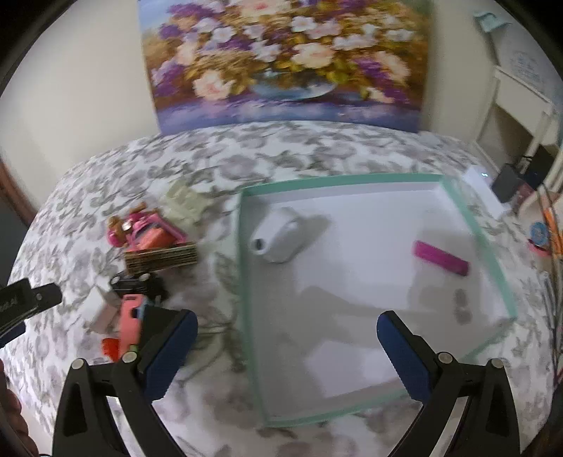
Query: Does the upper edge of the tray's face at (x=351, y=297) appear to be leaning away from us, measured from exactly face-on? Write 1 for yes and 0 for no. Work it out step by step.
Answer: Normal (right, down, forward): x=-0.05, y=-0.59, z=-0.80
Result: 1
